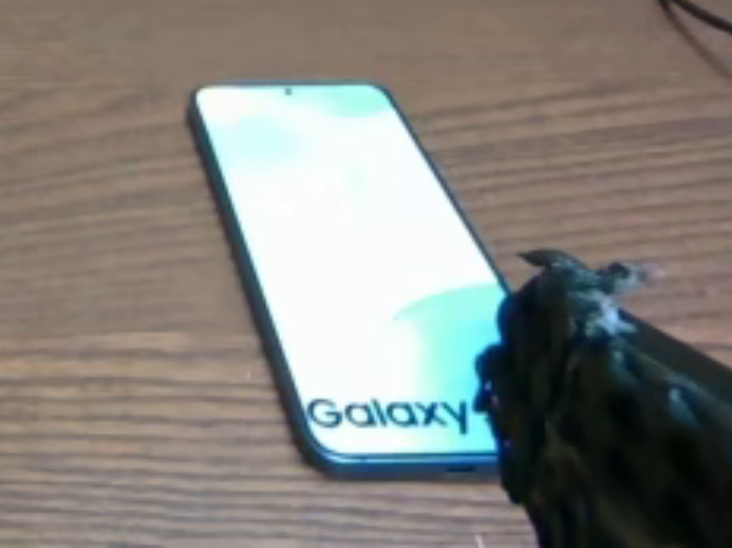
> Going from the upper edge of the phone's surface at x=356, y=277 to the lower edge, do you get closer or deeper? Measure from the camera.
closer
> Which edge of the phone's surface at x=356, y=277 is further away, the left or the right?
right
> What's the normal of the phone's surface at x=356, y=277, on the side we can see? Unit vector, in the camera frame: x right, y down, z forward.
[0.23, -0.69, -0.69]
